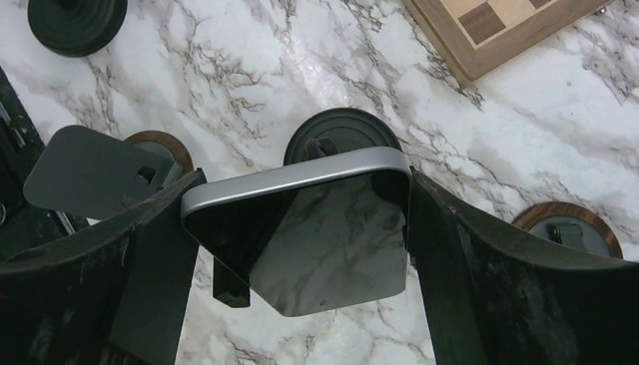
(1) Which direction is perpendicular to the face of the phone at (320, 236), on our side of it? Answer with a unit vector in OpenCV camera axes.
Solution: (0.15, 0.84, -0.51)
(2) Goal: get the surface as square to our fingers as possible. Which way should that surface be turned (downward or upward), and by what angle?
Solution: Turn it up by 1 deg.
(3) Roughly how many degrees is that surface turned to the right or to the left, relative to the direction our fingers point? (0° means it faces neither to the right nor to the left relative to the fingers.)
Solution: Right by 9 deg.
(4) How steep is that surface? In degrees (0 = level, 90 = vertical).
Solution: 62 deg.
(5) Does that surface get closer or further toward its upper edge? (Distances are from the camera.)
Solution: Closer.
